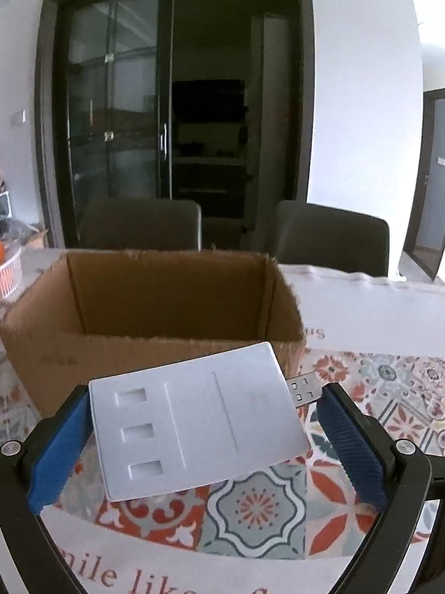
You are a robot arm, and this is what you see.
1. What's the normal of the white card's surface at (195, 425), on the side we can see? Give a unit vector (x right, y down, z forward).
[0.05, -0.57, -0.82]
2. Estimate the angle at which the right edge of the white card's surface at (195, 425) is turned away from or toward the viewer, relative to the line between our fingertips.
0°
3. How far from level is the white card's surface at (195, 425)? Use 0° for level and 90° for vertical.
25°
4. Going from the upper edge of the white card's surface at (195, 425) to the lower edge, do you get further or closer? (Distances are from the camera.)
closer
